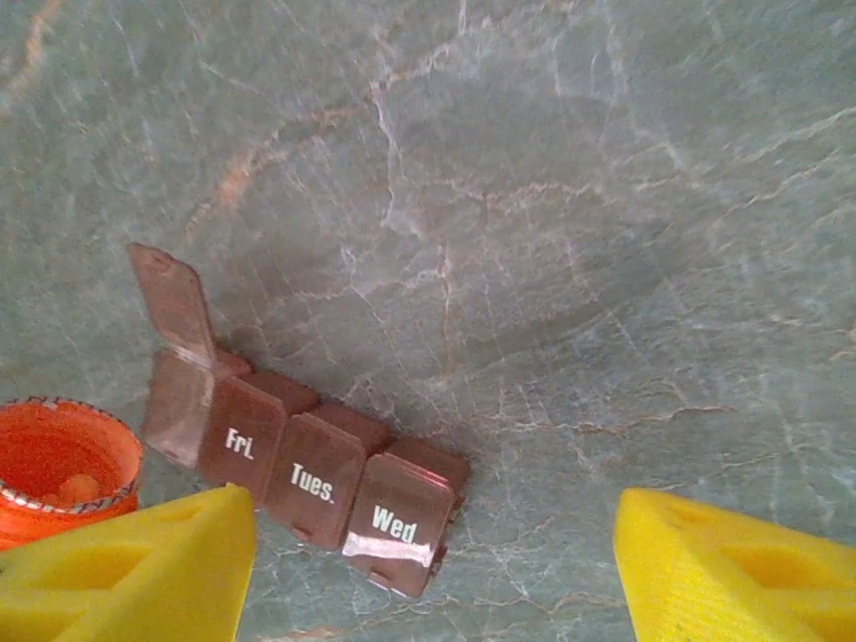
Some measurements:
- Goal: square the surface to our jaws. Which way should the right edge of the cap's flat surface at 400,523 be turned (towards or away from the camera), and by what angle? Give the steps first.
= Normal (right, down, forward): [-0.36, 0.11, -0.93]
Line between the fingertips: [1.00, 0.00, -0.01]
Result: Turn it 20° away from the camera
